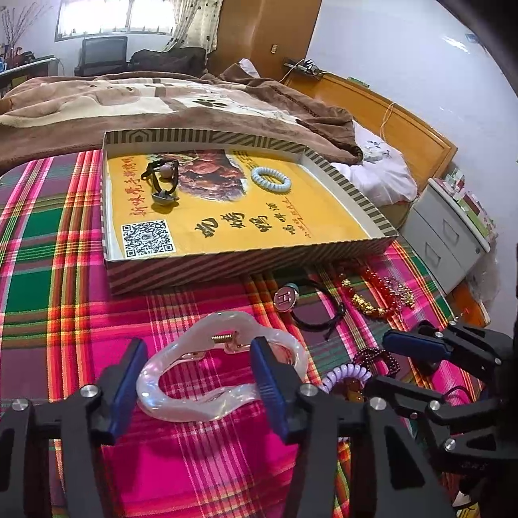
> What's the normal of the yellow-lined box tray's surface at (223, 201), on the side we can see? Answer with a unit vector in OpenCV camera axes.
[0.34, -0.66, -0.67]
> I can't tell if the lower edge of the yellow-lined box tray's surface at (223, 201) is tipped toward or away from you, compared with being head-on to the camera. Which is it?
Toward.
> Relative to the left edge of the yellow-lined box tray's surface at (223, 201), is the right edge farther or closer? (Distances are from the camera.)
Farther.
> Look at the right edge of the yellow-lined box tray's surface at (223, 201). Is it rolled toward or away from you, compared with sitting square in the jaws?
Away.
